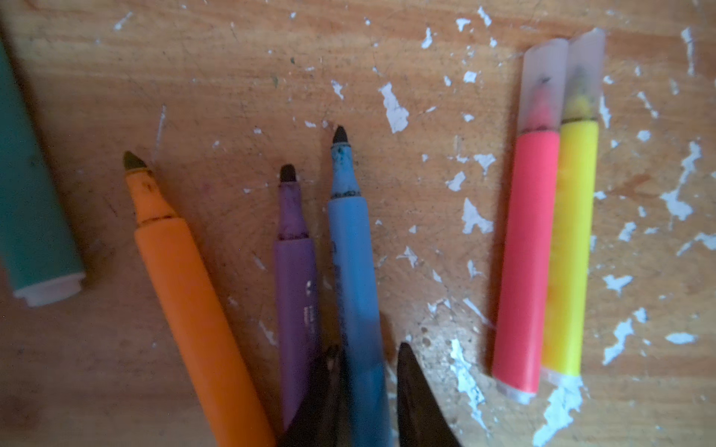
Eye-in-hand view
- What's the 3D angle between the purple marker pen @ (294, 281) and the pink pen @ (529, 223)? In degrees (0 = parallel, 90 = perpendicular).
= 13°
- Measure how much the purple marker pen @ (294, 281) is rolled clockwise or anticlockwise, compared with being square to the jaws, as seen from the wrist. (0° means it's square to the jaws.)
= 4° anticlockwise
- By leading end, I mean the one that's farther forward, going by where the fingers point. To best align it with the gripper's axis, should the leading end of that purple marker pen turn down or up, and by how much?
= turn it 56° down
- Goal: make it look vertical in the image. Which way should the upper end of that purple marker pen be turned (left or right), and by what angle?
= turn it 2° right
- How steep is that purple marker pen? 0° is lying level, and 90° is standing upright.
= 5°
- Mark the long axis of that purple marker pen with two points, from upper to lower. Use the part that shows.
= (291, 164) and (299, 424)
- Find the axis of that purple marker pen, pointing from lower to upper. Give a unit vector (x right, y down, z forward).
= x=-0.07, y=-0.99, z=0.10
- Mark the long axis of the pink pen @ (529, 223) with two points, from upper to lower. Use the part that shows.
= (546, 41) and (513, 399)
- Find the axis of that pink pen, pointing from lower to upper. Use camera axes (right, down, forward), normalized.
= x=0.14, y=-0.99, z=0.02
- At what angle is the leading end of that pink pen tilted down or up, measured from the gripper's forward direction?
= 60° up
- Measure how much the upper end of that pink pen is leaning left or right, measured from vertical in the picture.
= 5° right
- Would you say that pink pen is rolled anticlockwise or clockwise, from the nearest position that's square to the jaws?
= clockwise
